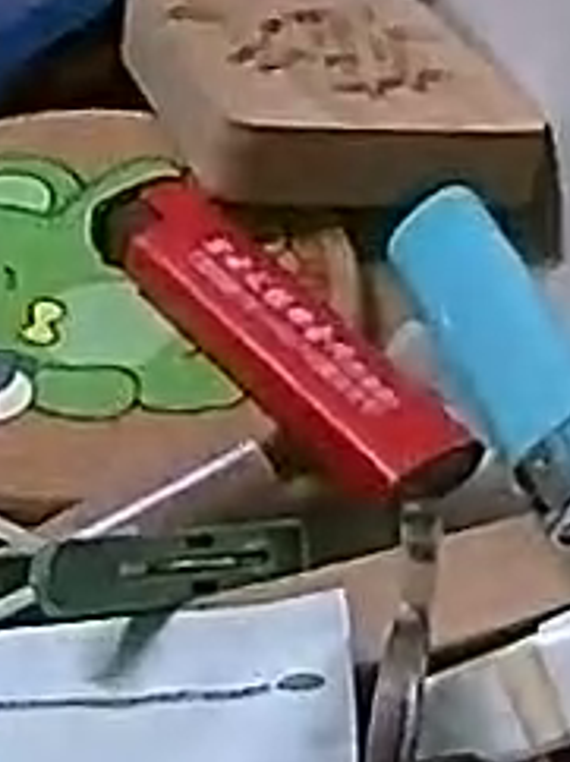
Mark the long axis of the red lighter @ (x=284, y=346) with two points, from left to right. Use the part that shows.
(x=121, y=194) and (x=446, y=498)
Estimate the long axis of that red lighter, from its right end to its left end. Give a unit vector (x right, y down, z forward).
(-0.60, -0.57, 0.55)
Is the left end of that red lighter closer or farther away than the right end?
farther away
